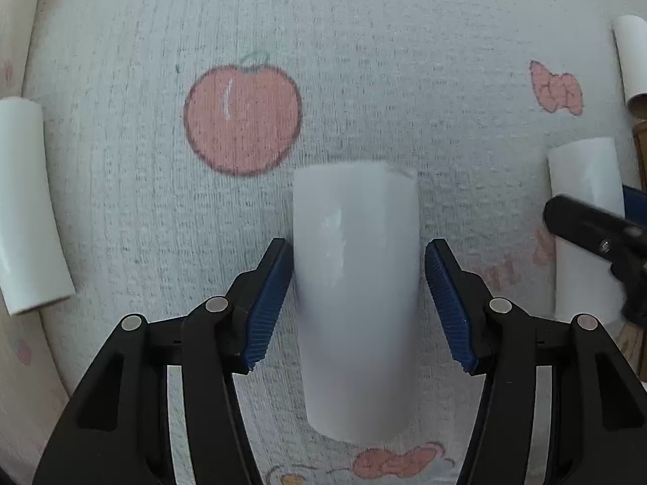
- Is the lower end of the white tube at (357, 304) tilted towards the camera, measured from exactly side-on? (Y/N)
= N
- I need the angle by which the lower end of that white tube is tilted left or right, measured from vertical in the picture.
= 0°
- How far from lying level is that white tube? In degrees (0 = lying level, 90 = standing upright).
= 3°
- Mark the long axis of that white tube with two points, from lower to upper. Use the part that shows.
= (357, 443) and (358, 162)
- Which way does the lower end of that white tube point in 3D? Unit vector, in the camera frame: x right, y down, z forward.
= (-0.01, 0.99, 0.13)
